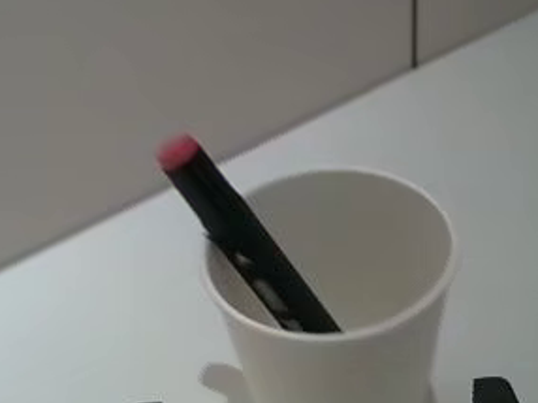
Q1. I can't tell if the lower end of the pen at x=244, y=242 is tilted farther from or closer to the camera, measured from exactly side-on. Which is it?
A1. farther

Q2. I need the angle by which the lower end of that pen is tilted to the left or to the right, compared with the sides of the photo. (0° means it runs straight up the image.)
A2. 38 degrees right

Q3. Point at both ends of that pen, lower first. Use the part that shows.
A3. x=323, y=343 and x=167, y=141

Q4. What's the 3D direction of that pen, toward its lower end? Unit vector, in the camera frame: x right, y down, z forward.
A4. x=0.54, y=0.74, z=0.41

